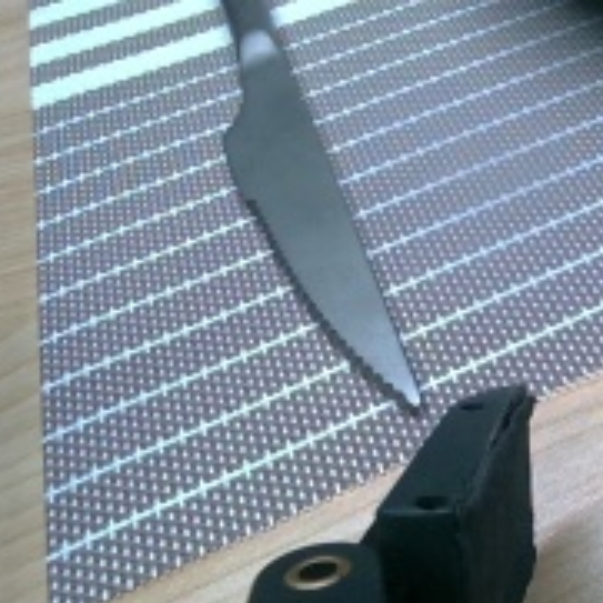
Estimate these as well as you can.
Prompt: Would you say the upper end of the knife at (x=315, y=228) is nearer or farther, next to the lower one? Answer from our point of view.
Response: farther

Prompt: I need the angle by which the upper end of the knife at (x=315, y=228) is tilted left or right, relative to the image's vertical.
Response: 22° left

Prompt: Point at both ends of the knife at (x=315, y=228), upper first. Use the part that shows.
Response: (x=223, y=1) and (x=393, y=416)

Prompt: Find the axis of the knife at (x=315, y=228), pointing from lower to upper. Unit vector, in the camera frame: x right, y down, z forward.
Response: [-0.20, -0.65, 0.73]

